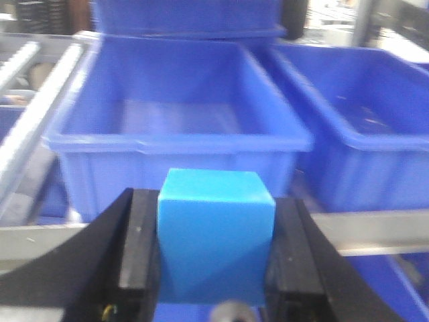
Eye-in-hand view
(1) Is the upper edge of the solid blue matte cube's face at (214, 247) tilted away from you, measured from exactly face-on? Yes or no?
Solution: No.
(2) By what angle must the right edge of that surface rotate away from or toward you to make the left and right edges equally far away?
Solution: Turn it 2° toward me.
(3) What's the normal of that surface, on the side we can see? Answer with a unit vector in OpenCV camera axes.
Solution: [0.03, 0.38, -0.92]
